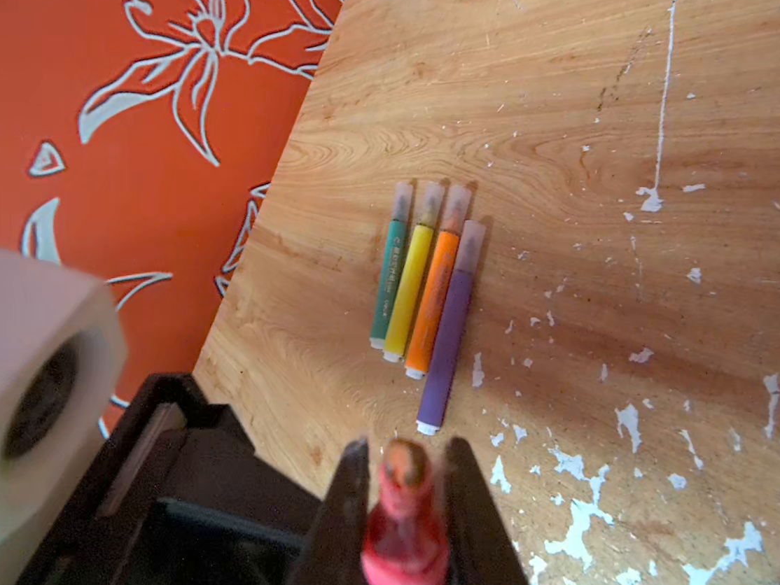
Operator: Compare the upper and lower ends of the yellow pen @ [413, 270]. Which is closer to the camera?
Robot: Lower
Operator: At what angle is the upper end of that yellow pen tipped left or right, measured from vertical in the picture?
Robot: Right by 14 degrees
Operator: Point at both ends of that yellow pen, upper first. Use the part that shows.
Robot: [435, 182] and [390, 362]
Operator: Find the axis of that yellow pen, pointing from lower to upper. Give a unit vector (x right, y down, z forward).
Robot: [0.27, -0.95, 0.13]
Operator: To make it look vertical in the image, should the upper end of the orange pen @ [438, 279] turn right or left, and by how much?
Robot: Turn it left by 14 degrees
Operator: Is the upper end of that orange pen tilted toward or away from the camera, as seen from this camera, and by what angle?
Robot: Away by 10 degrees
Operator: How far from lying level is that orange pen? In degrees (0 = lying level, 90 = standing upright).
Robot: 0 degrees
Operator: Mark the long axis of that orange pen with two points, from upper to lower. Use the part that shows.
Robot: [460, 186] and [414, 378]
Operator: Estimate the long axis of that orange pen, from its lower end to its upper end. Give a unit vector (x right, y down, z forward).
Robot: [0.28, -0.95, 0.11]
